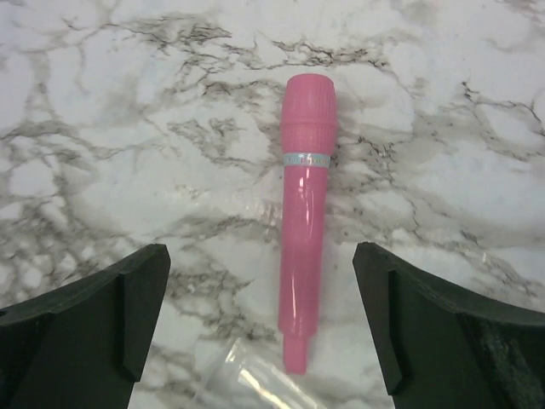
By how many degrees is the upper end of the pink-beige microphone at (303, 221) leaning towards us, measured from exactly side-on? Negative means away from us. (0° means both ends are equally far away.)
6
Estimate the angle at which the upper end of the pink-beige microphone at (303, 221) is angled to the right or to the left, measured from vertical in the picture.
3° right
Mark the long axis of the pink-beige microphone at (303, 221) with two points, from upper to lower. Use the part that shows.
(309, 74) and (296, 373)
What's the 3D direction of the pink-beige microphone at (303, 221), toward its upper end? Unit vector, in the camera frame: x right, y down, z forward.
(0.04, -1.00, -0.04)
